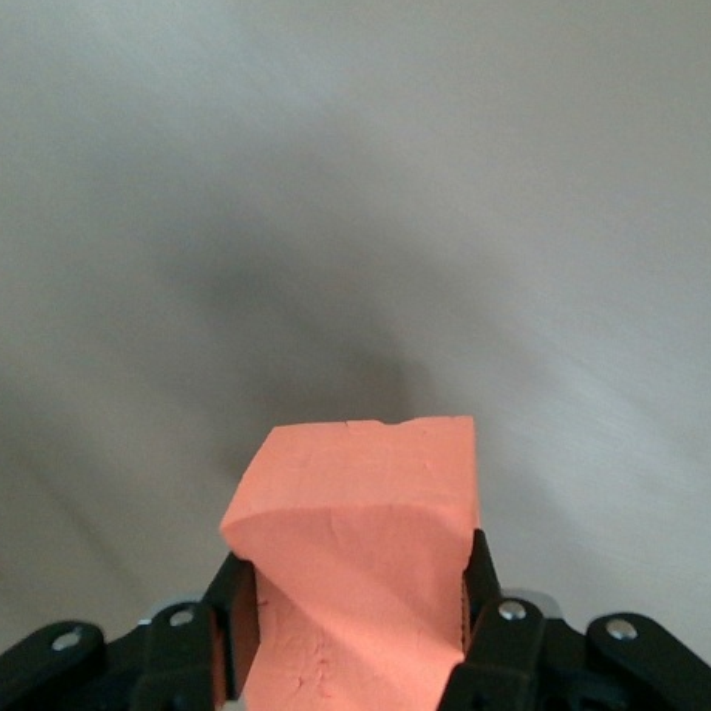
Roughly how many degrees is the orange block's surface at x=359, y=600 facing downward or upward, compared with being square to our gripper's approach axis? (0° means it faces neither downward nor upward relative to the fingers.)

1 degree downward

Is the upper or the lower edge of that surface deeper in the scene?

the lower edge

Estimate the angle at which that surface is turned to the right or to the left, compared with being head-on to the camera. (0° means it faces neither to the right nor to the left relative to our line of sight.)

9 degrees to the left

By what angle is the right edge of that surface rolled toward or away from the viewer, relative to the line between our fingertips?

4 degrees toward the viewer

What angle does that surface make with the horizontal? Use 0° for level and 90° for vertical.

6 degrees

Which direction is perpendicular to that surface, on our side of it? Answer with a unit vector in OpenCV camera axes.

x=-0.14, y=0.16, z=-0.98

